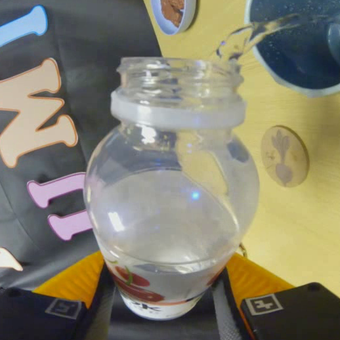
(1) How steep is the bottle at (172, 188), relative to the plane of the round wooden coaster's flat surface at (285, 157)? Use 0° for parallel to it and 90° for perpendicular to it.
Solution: 17 degrees
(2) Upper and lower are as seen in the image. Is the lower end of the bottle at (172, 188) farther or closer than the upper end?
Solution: Farther
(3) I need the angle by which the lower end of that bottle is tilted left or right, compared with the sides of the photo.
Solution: 5 degrees left
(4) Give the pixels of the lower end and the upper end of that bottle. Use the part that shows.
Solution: (160, 319) and (181, 56)
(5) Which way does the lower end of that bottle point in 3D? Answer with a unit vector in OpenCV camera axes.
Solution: [-0.06, 0.97, 0.23]
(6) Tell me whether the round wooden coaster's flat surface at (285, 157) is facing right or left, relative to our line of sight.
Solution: Left
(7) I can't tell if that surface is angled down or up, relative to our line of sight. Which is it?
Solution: Down
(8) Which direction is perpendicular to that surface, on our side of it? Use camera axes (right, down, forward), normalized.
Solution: [-0.96, 0.27, -0.11]
